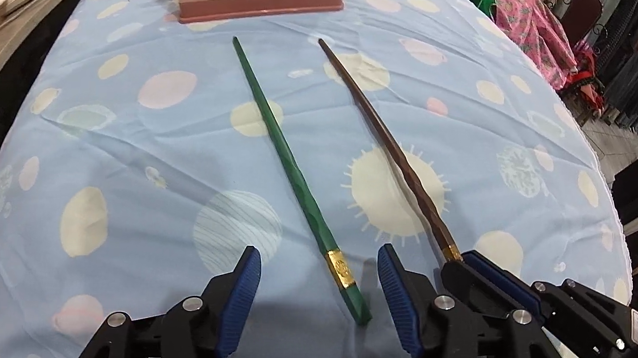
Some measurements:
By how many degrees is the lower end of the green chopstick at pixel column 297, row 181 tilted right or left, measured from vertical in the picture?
right by 25 degrees

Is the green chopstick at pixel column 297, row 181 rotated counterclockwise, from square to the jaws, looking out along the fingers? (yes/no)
yes

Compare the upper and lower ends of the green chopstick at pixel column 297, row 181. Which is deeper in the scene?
upper

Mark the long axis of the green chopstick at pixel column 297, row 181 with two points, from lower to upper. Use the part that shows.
column 365, row 324 and column 233, row 37

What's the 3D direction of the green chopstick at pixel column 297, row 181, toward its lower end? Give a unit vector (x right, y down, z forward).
(0.41, 0.81, -0.42)

